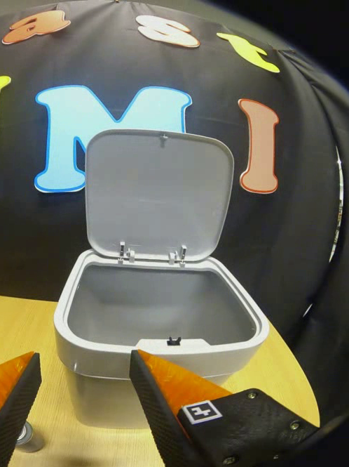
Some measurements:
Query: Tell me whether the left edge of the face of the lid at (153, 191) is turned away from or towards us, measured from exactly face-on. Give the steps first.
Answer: Normal (right, down, forward): [0.21, 0.39, -0.89]
Result: towards
